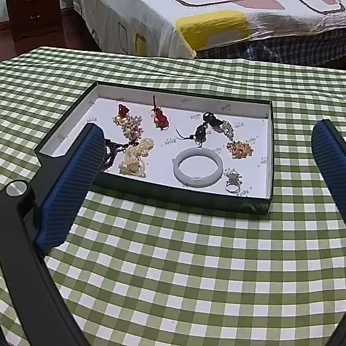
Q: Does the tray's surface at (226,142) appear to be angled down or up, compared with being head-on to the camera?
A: Up.
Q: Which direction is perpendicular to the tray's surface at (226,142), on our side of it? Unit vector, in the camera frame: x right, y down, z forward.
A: (-0.05, -0.66, -0.75)
